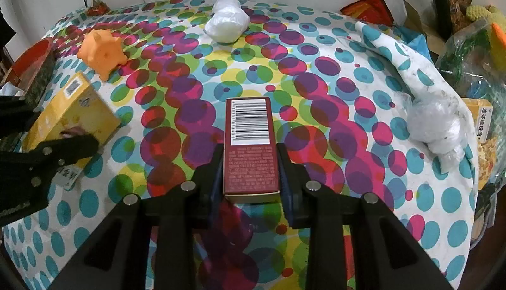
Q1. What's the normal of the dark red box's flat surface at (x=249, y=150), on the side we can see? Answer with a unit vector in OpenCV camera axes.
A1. x=0.02, y=-0.42, z=-0.91

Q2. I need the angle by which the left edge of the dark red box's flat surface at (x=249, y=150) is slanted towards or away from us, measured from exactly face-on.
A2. 0 deg

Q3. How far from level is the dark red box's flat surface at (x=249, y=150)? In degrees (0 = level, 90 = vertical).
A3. 1 deg

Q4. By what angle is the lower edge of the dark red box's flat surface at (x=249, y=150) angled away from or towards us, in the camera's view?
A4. Towards by 23 deg

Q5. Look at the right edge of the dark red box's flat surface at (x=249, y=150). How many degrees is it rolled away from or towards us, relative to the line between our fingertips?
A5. 0 deg

